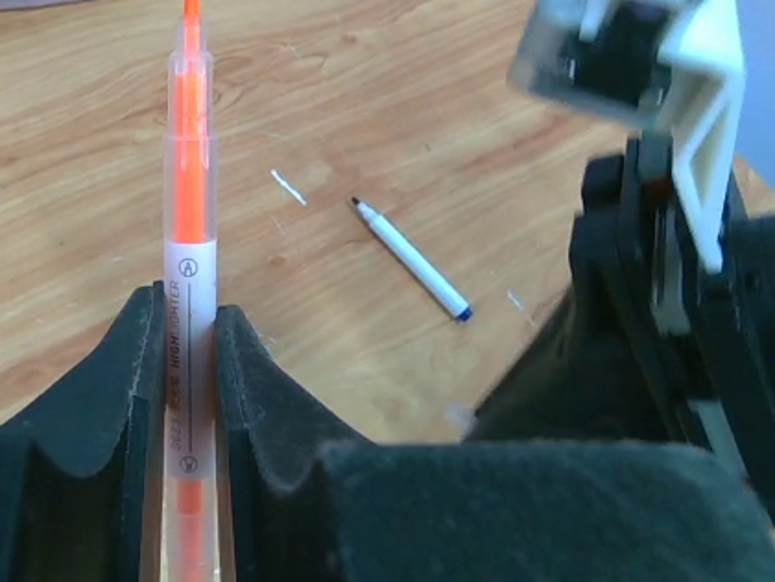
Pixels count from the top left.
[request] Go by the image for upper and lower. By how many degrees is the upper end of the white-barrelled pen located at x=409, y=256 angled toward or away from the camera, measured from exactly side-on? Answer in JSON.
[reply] {"direction": "toward", "degrees": 1}
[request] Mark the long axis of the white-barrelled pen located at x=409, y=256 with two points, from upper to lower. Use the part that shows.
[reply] x=353, y=198 and x=468, y=318
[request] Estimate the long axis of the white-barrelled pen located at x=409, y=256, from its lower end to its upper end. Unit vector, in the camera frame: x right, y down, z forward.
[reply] (-0.68, -0.74, -0.03)
